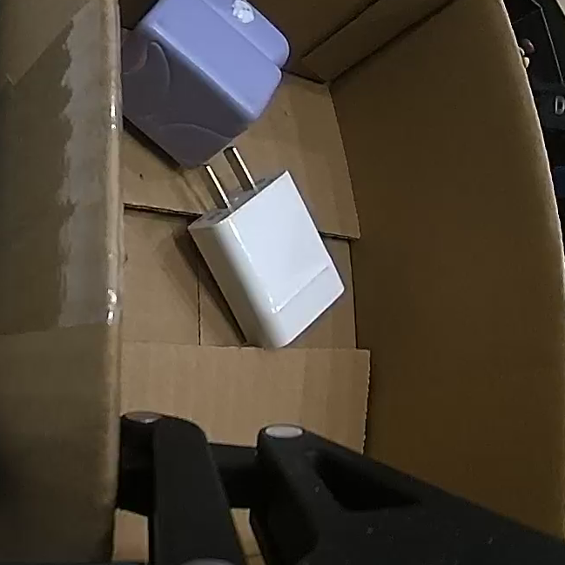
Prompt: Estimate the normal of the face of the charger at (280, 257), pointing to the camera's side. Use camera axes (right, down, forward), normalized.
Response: [0.64, -0.10, -0.76]

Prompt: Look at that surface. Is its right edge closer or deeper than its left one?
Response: Deeper.

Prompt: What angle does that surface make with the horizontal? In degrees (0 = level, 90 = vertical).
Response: 4°.

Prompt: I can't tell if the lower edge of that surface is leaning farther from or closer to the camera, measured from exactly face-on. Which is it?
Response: Closer.

